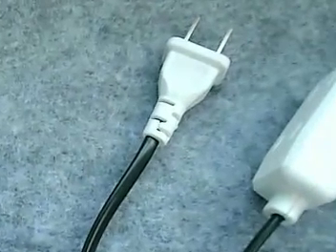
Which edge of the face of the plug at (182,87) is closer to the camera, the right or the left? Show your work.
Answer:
Normal (right, down, forward): x=0.21, y=-0.35, z=-0.91
Result: left
